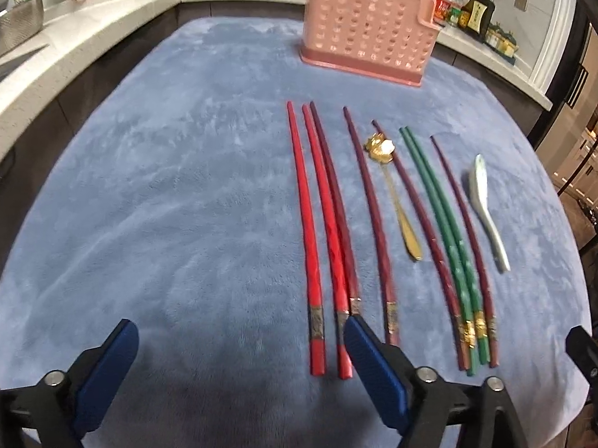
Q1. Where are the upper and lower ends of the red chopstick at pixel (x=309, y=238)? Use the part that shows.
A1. (x=288, y=101) and (x=318, y=375)

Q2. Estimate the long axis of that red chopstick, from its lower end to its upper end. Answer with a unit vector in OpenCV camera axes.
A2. x=-0.08, y=-0.84, z=0.54

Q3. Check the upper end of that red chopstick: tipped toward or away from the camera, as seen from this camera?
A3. away

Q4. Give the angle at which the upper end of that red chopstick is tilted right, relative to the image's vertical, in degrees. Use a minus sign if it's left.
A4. -6

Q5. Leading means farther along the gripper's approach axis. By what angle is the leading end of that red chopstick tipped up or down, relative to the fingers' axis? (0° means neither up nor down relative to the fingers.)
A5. up by 45 degrees

